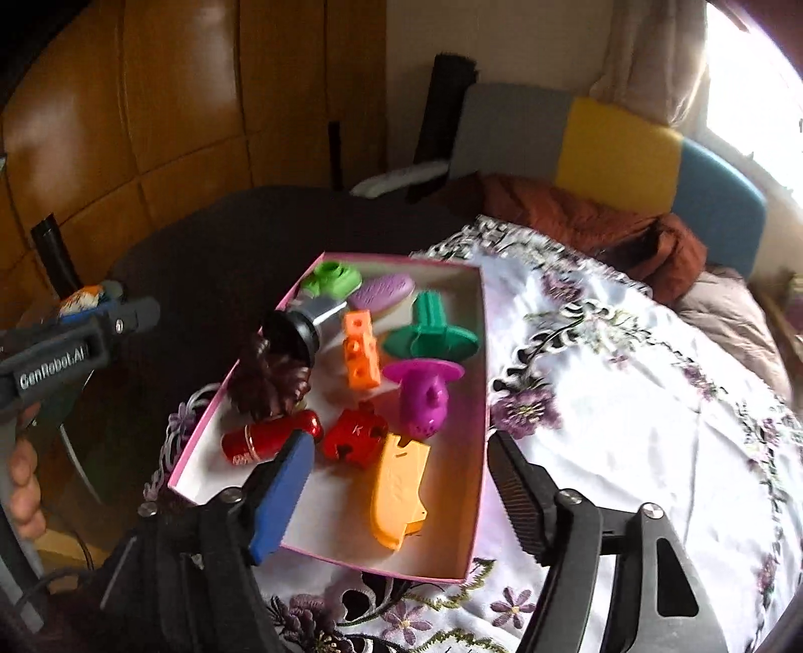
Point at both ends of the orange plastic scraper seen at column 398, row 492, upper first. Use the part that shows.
column 406, row 435 and column 390, row 549
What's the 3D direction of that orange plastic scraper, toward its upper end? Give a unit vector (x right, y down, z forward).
[0.12, -0.70, 0.70]
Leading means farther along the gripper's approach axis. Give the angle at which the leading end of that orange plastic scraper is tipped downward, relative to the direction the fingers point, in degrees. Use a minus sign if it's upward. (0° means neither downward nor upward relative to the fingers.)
-35
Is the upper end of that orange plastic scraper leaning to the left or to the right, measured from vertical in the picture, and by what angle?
8 degrees to the right.
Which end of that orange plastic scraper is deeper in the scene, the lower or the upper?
The upper end.
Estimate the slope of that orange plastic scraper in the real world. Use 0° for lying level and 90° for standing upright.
4 degrees.
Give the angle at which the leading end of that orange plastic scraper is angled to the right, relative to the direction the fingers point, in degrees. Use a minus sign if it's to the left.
9
